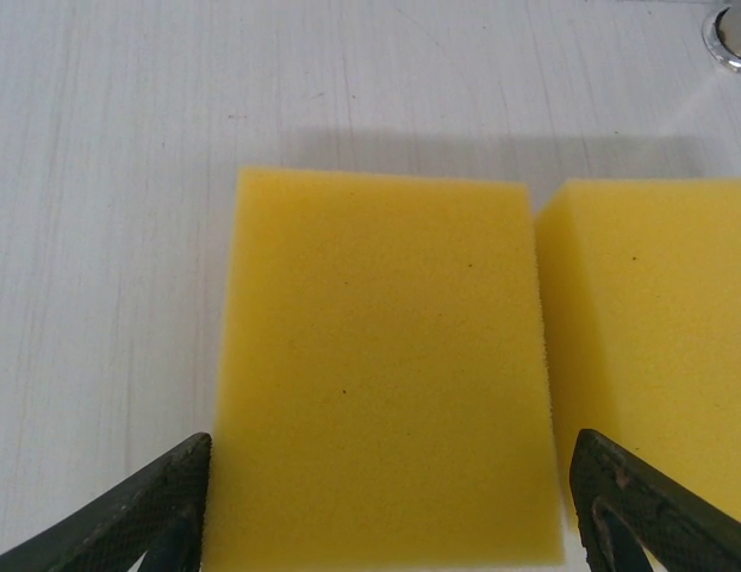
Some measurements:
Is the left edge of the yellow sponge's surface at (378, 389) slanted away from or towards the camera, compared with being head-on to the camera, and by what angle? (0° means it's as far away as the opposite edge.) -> 7° towards the camera
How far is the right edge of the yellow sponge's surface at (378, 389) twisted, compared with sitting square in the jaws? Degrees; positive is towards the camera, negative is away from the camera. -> -9
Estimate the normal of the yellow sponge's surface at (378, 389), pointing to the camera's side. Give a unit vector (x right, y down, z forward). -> [0.11, -0.34, -0.93]
